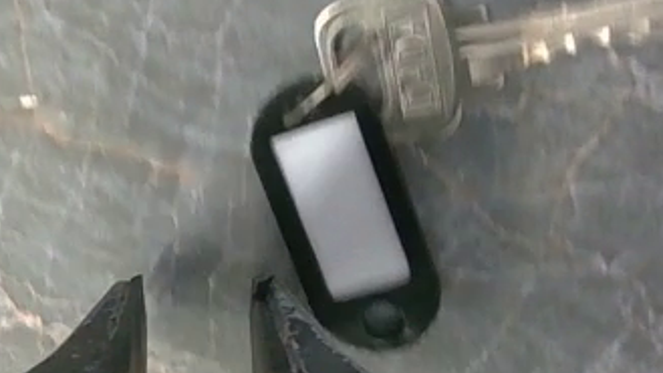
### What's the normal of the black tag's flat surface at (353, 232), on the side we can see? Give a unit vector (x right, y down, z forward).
[-0.05, 0.28, -0.96]

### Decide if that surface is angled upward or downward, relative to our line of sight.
downward

